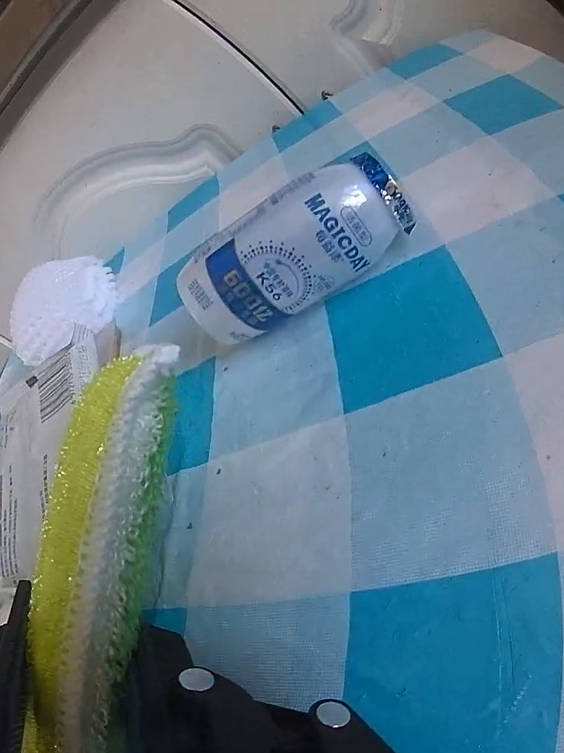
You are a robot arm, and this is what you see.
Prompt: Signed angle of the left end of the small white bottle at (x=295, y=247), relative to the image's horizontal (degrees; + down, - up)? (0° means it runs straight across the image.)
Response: 35

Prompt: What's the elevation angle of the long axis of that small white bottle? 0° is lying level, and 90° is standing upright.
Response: 0°.

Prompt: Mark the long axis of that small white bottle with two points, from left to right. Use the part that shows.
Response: (x=196, y=320) and (x=394, y=179)

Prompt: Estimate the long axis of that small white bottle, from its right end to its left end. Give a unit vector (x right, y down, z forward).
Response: x=-0.83, y=0.50, z=0.26

